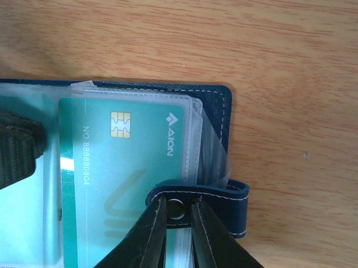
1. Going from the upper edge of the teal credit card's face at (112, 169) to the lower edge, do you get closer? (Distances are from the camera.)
No
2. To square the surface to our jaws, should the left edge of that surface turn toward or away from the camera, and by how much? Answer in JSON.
{"turn": "toward", "degrees": 3}
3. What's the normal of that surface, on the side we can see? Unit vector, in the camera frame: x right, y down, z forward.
[-0.06, 0.17, -0.98]
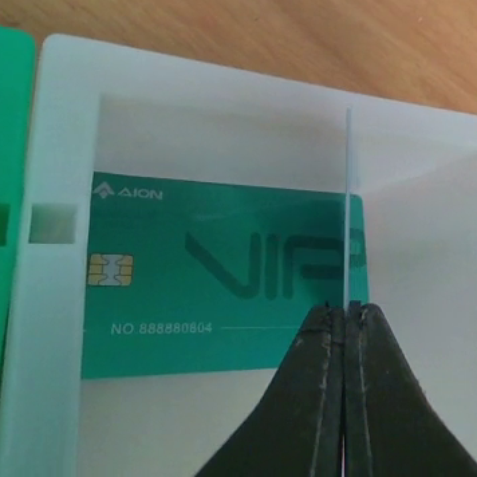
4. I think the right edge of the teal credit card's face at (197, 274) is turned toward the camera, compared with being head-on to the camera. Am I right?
No
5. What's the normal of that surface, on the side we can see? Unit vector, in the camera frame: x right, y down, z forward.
[0.36, -0.10, -0.93]
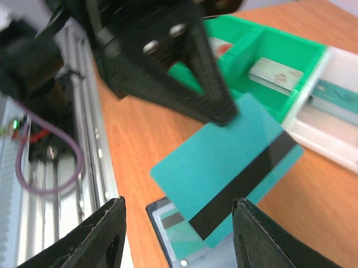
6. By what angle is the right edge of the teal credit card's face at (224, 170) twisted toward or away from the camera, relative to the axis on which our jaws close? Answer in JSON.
{"direction": "away", "degrees": 9}
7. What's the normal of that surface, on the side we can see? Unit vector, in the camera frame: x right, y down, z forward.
[0.15, -0.29, -0.94]
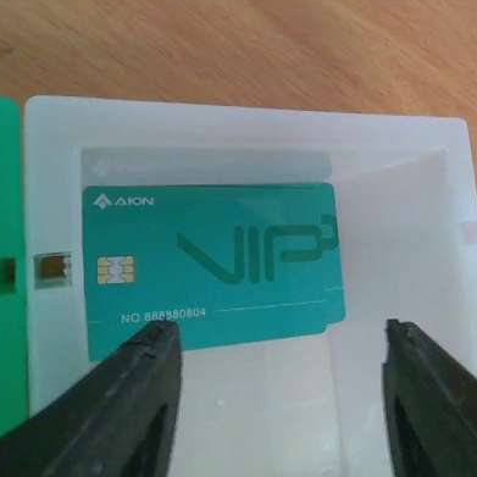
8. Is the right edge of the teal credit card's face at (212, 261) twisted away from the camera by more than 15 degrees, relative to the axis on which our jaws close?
Yes
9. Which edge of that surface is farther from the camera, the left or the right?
The right edge
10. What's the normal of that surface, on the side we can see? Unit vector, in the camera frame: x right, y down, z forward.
[0.36, -0.03, -0.93]
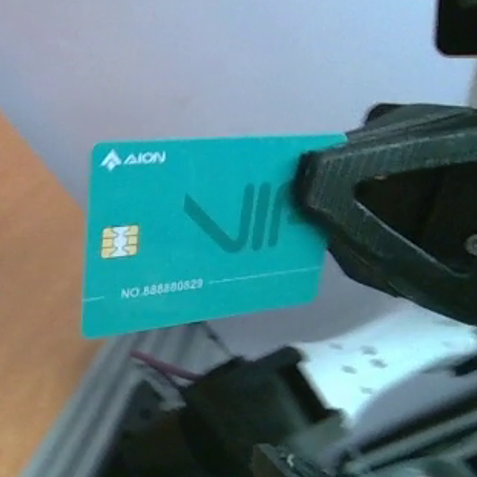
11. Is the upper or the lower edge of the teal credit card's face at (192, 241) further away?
The lower edge
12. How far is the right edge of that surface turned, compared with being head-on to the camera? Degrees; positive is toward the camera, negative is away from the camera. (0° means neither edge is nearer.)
-38
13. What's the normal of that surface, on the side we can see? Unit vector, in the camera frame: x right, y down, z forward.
[0.65, 0.22, -0.72]
